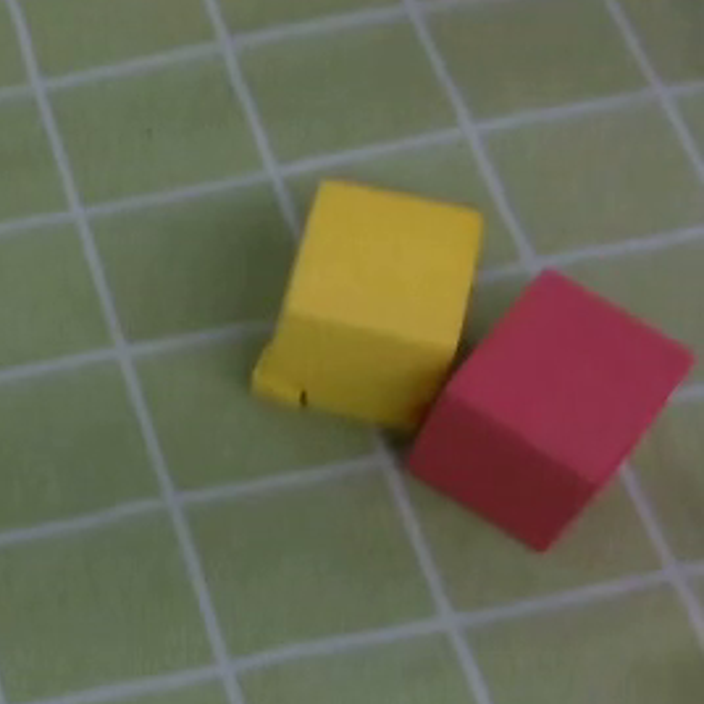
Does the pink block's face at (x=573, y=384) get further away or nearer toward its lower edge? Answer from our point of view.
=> Nearer.
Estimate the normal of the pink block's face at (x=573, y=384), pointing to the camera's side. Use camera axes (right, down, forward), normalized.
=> (0.17, -0.50, -0.85)
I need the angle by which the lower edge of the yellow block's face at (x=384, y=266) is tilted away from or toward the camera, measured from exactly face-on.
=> 35° toward.
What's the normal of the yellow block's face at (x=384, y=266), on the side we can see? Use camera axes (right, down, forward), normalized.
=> (0.16, -0.52, -0.84)
